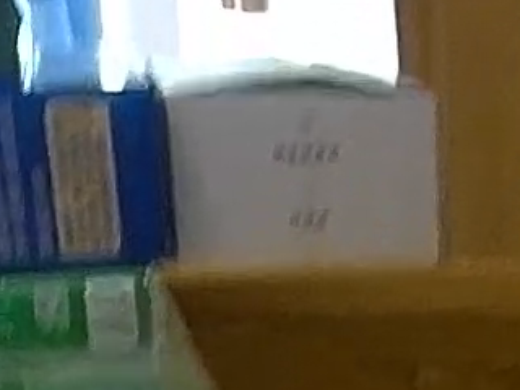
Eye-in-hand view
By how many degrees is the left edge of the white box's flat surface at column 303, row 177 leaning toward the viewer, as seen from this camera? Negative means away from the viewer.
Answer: 13
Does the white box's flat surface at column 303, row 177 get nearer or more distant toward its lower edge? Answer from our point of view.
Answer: more distant
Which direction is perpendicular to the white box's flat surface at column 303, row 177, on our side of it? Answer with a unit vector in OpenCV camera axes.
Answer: [0.20, 0.18, -0.96]
